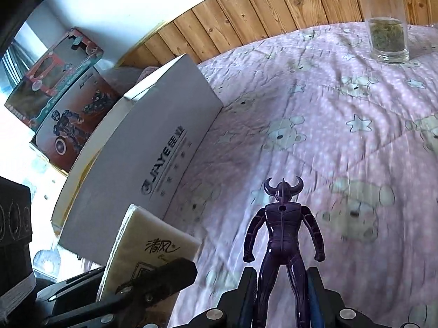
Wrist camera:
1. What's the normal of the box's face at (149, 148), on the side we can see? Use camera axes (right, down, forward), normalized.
[0.75, 0.02, -0.66]
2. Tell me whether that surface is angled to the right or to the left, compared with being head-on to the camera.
right
